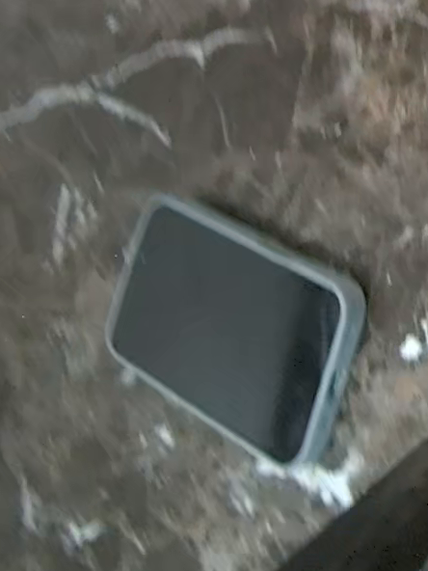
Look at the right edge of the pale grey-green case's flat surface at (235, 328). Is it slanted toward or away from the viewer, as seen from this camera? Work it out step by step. Normal (right, down, forward): [-0.87, 0.01, -0.50]
Result: toward
